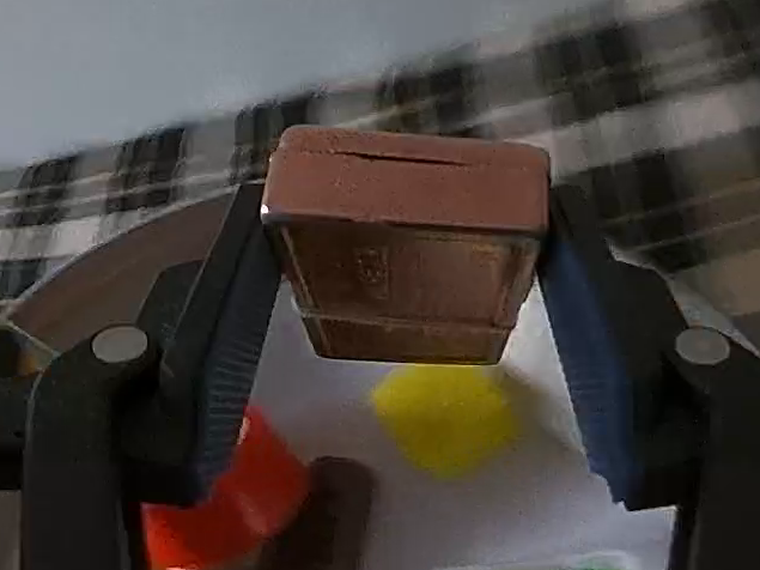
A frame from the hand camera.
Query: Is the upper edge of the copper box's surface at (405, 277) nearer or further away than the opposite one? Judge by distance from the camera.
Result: nearer
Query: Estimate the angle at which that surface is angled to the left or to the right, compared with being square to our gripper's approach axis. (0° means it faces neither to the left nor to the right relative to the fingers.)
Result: 4 degrees left
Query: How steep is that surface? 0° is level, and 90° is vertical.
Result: 89 degrees
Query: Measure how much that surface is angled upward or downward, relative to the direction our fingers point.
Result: 28 degrees down
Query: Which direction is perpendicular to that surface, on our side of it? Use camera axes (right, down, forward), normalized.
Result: (-0.08, 0.90, -0.43)
